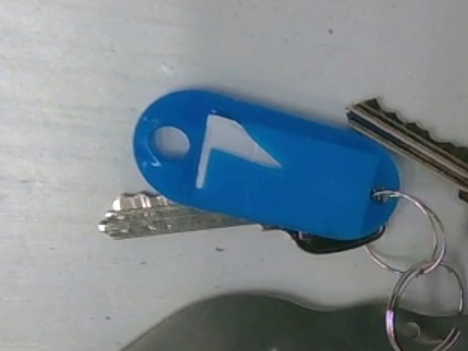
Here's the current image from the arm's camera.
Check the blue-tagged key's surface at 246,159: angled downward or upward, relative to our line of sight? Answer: down
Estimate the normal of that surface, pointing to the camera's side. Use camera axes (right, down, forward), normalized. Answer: x=-0.10, y=0.20, z=-0.97
